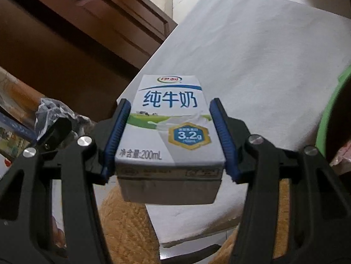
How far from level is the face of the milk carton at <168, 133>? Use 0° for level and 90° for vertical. 50 deg.
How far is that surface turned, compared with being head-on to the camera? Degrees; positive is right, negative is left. 0
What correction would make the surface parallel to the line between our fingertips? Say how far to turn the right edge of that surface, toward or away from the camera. 0 deg.
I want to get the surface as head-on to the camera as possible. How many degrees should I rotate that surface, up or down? Turn it 51 deg down.
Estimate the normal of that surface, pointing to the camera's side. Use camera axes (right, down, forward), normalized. [0.01, -0.79, -0.62]
